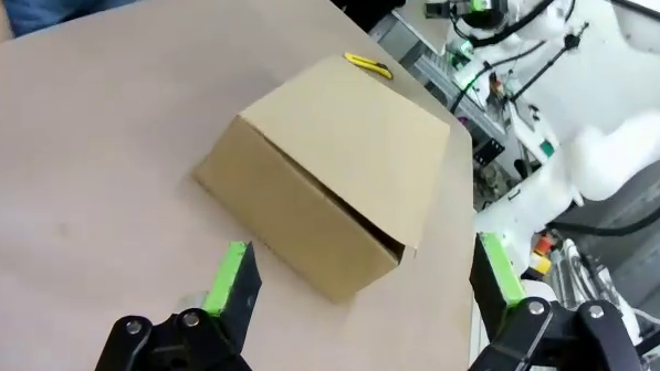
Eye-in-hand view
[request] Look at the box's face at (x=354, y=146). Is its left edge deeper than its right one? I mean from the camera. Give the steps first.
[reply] Normal (right, down, forward): x=0.54, y=-0.60, z=-0.59
Result: No
